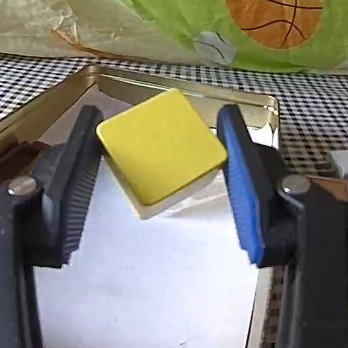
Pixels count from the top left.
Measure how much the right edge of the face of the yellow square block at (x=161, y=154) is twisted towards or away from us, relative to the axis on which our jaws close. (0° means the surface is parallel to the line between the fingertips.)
2° towards.
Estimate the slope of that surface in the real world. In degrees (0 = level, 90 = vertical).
36°.
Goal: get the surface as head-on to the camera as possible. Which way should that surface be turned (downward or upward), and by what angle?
Turn it 21° down.
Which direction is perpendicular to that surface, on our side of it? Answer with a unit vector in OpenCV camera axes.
x=0.02, y=-0.31, z=-0.95
